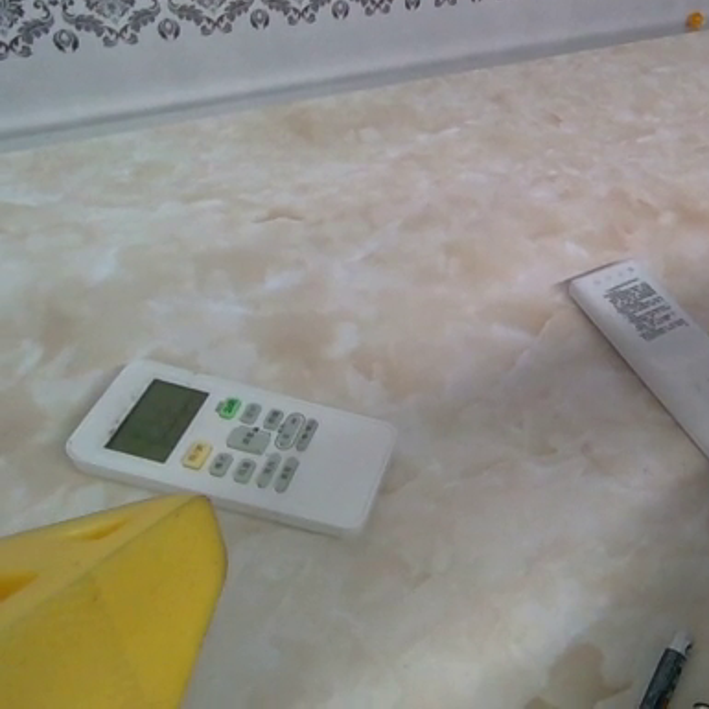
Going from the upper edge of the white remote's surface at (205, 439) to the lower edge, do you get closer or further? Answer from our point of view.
closer

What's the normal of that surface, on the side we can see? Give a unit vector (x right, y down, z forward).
[-0.04, -0.60, -0.80]

